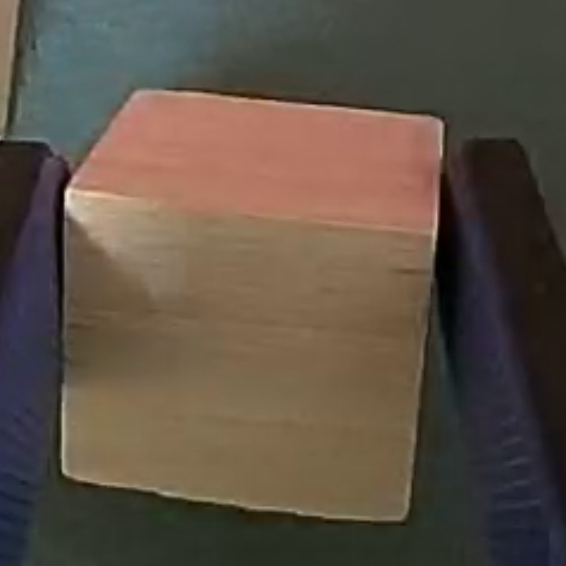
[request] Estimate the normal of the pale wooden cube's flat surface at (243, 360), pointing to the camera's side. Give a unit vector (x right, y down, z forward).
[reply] x=-0.21, y=0.42, z=-0.88
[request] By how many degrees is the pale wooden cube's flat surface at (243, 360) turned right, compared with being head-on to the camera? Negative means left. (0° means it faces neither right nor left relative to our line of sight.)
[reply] -16
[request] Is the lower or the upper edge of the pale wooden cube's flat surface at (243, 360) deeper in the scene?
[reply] Lower.
